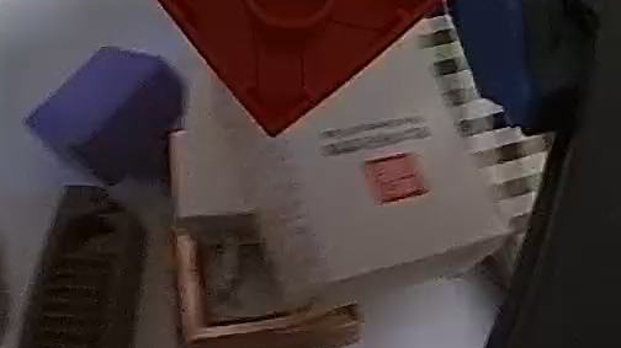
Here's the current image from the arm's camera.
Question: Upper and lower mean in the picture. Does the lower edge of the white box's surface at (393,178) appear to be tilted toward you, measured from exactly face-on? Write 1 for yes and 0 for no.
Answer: 1

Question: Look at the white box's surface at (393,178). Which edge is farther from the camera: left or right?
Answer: right

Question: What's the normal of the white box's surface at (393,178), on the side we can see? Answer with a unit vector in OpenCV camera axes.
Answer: x=0.26, y=-0.42, z=-0.87

